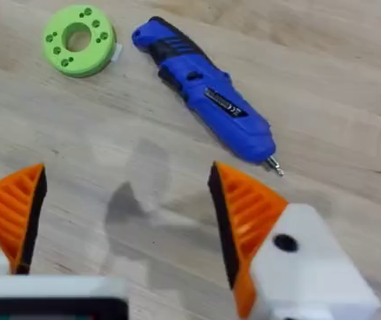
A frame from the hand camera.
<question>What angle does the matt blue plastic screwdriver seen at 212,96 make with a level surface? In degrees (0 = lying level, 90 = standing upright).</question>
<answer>3 degrees</answer>
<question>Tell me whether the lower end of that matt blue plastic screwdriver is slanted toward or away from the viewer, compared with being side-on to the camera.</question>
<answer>toward</answer>
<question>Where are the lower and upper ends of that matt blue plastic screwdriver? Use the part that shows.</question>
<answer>282,176 and 145,19</answer>
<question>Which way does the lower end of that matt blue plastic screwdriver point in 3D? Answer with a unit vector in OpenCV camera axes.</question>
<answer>(0.62, 0.78, -0.09)</answer>
